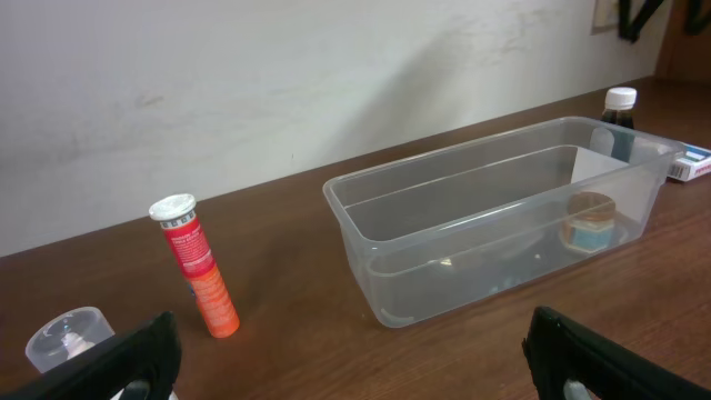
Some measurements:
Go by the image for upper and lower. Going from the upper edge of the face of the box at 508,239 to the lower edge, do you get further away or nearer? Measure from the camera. Further away
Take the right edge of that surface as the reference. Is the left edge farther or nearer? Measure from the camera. Nearer
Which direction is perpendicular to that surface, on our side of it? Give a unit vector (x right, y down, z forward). [0.33, 0.46, -0.83]
